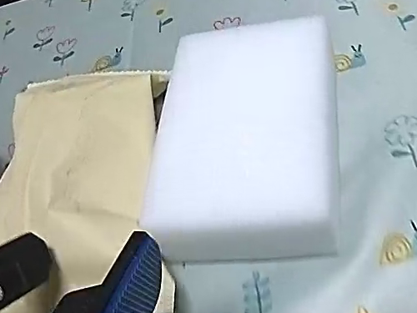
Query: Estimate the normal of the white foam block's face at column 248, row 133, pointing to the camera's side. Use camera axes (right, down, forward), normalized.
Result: (-0.34, -0.53, -0.78)
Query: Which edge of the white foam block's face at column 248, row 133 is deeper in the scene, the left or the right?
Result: The left edge.
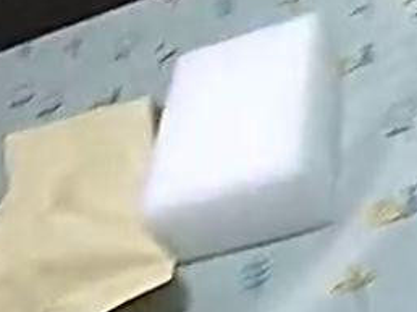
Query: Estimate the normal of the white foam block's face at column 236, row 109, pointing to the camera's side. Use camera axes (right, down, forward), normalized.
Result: (-0.44, -0.68, -0.58)
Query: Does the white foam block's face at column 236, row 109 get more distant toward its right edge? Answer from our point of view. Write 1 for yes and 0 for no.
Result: 0
